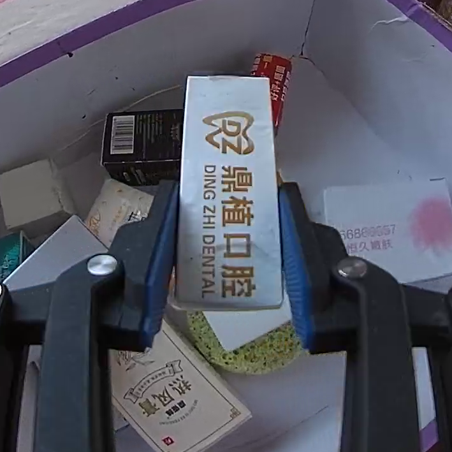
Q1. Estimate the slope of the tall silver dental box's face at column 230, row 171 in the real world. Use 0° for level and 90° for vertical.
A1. 1 degree.

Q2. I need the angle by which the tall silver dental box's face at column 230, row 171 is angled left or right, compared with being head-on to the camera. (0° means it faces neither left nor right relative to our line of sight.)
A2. 1 degree right.

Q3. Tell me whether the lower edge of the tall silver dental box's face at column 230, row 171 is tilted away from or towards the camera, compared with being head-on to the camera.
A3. Towards.

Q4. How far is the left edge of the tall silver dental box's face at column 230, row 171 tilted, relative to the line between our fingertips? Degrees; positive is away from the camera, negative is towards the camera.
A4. 0

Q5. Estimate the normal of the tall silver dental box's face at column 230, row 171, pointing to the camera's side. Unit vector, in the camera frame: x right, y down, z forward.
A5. (0.00, -0.29, -0.96)

